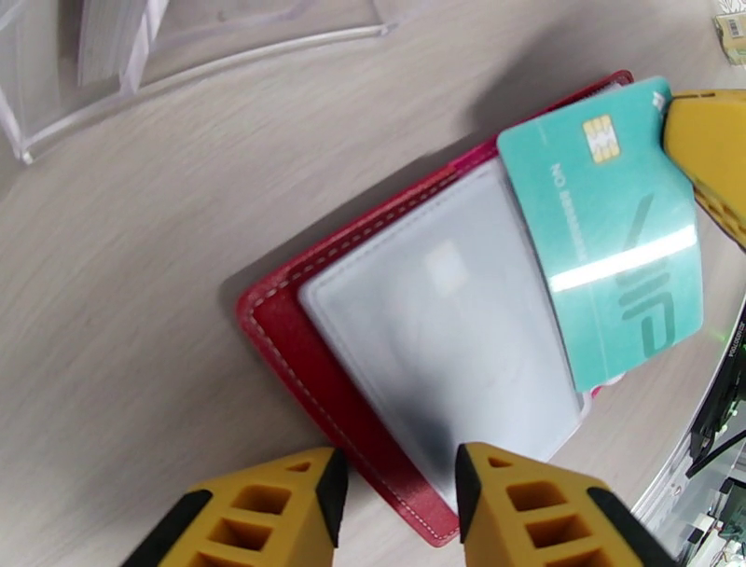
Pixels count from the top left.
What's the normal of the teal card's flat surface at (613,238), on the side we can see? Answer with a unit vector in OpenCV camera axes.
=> x=-0.12, y=0.43, z=-0.90
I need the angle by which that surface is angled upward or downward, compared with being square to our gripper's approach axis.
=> 2 deg upward
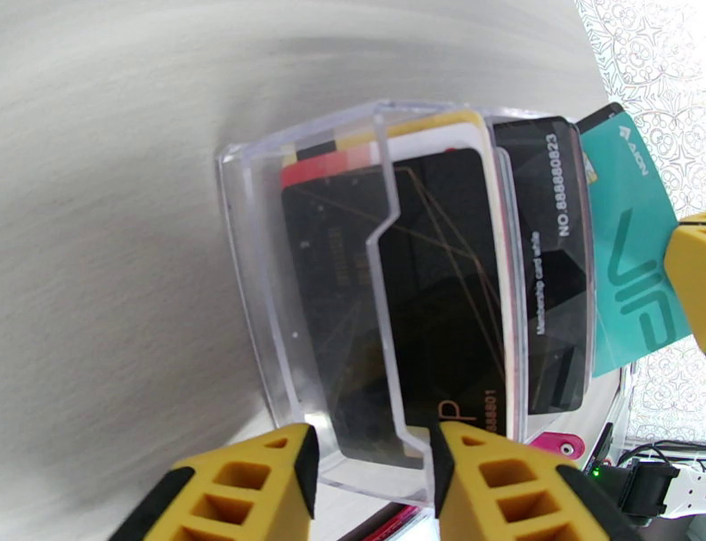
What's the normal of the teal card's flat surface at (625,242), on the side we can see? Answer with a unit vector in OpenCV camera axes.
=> x=-0.45, y=0.19, z=-0.87
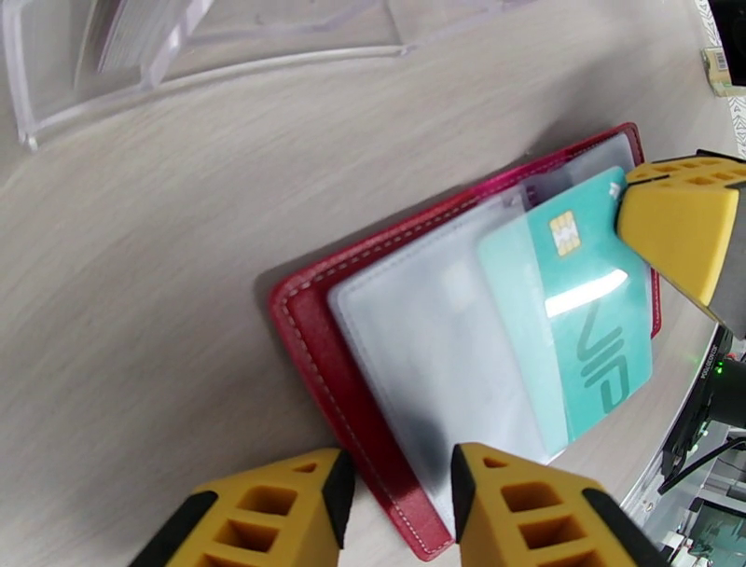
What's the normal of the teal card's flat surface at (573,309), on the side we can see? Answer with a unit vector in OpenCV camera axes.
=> x=0.23, y=0.23, z=-0.95
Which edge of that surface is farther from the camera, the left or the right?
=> The right edge
